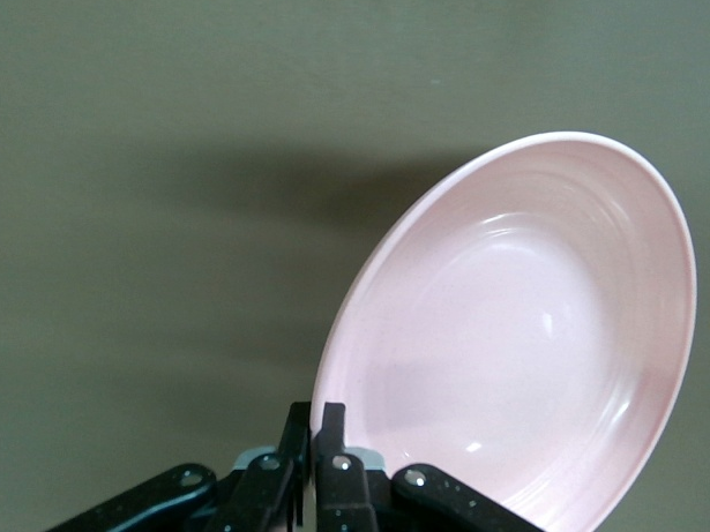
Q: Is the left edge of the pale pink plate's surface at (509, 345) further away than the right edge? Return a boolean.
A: false
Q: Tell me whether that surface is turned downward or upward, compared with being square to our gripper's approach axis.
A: downward
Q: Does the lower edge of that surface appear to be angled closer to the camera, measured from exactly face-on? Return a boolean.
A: false
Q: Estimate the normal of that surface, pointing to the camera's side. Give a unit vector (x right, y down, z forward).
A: x=0.27, y=0.28, z=-0.92
